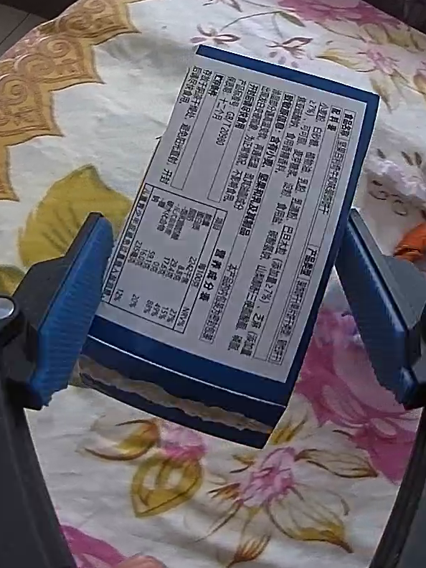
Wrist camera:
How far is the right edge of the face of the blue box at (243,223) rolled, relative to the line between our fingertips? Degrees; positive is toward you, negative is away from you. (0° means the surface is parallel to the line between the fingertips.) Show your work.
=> Normal (right, down, forward): x=-0.10, y=-0.04, z=-0.99
Line between the fingertips: x=1.00, y=0.01, z=-0.01
Result: 5
